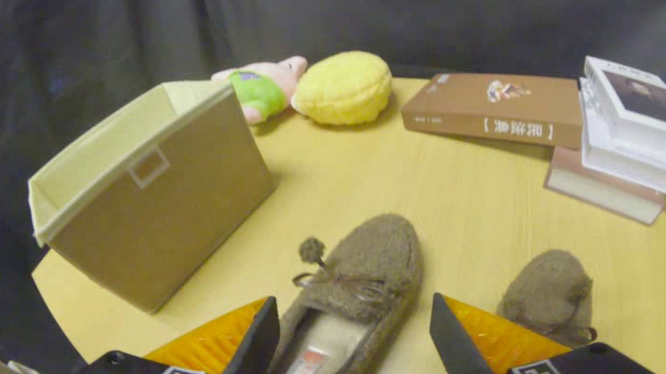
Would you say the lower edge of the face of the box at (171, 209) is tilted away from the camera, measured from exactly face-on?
yes
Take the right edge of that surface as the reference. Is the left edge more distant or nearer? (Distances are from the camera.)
nearer
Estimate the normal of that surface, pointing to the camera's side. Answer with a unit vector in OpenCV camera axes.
[0.83, 0.28, -0.48]
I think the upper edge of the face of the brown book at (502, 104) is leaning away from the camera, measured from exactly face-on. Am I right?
yes
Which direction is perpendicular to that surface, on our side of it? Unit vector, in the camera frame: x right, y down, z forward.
[-0.35, -0.72, -0.60]
